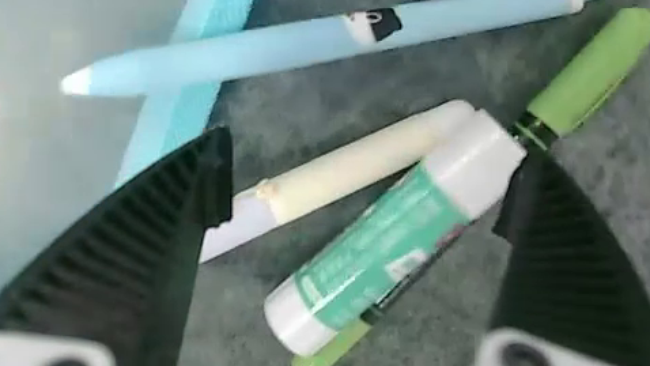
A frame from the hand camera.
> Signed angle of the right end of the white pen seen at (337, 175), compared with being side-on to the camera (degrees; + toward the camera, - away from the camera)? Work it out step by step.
Ends: right (479, 104); left (194, 246)
Axis, left to right (right, down, forward): x=0.90, y=-0.44, z=-0.01
Result: -1
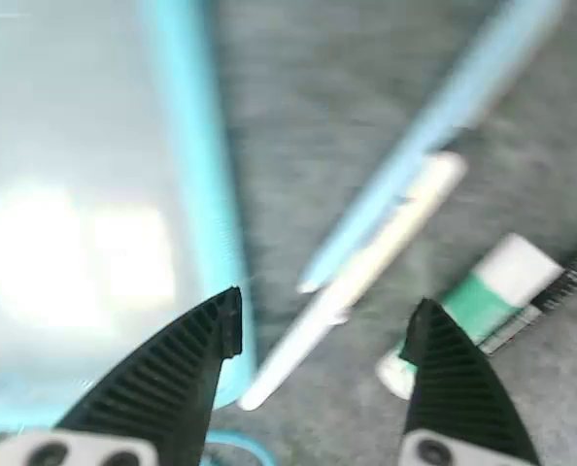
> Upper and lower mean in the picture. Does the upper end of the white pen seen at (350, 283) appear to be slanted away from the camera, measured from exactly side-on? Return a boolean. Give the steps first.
Ends: upper (460, 157); lower (242, 408)
Axis, lower to upper (right, down, forward): x=0.56, y=-0.75, z=-0.36
Result: false
